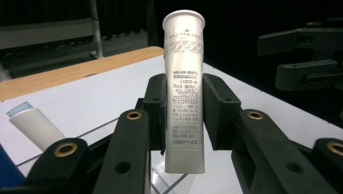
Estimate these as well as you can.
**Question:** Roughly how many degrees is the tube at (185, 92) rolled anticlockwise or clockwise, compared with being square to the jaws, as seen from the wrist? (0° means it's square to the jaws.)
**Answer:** Anticlockwise by 1 degree

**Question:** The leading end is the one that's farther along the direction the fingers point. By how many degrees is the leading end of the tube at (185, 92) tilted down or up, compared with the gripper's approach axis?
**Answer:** Up by 64 degrees

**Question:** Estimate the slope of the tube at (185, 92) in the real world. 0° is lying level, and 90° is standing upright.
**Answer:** 45 degrees

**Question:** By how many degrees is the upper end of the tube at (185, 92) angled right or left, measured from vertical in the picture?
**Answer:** Left by 1 degree

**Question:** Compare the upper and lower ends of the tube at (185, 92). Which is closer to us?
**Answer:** Lower

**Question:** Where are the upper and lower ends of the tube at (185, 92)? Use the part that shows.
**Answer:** (183, 9) and (186, 173)

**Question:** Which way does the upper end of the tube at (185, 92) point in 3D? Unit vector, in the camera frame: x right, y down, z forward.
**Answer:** (-0.01, -0.99, 0.12)

